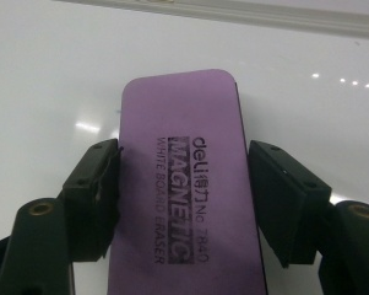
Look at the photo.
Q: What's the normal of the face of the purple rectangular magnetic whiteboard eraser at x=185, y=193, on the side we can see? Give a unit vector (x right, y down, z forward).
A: x=-0.07, y=-0.40, z=-0.92
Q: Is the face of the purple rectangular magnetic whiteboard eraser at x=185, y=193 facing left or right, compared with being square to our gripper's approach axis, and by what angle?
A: 14° left.
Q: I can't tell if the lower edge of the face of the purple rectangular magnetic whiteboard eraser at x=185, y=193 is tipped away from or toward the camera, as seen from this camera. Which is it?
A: Toward.
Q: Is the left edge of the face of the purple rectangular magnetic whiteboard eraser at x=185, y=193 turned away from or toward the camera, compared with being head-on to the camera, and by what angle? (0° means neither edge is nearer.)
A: 4° away.
